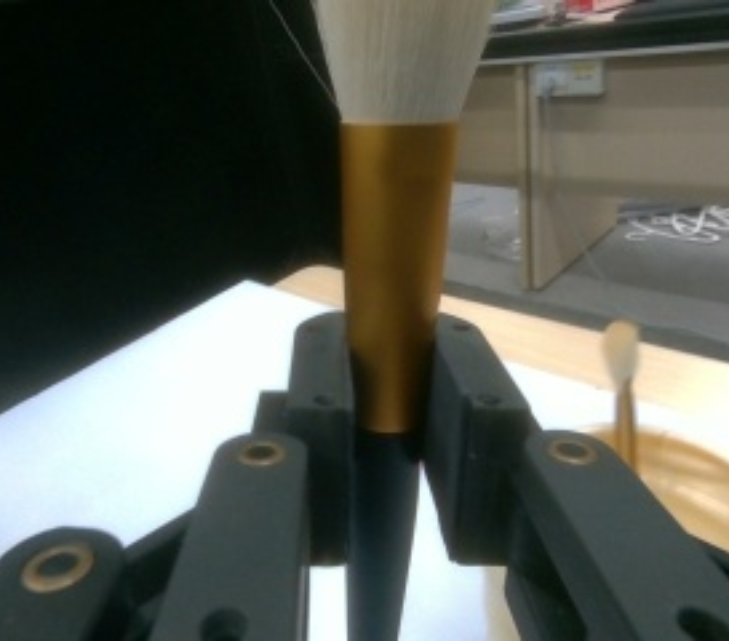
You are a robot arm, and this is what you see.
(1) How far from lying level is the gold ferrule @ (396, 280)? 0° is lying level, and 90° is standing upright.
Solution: 80°
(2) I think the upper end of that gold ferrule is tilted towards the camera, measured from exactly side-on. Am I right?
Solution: yes
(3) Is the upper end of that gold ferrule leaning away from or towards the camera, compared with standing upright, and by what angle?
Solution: 7° away from the camera
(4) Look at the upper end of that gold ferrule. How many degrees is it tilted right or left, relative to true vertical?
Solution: 7° right
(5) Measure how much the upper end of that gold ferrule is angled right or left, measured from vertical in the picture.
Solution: 2° right
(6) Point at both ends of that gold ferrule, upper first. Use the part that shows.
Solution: (402, 124) and (390, 432)
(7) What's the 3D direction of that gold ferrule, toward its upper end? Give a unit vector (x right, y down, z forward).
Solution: x=0.02, y=-0.91, z=-0.42
